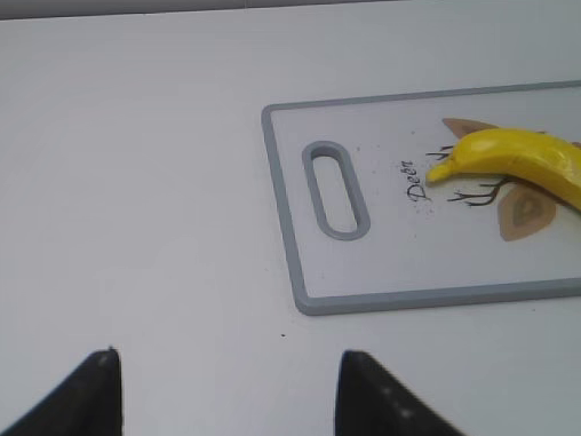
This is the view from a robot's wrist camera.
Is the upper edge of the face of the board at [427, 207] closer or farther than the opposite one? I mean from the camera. Farther
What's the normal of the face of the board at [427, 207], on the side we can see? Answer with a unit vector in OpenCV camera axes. x=0.05, y=-0.67, z=-0.74
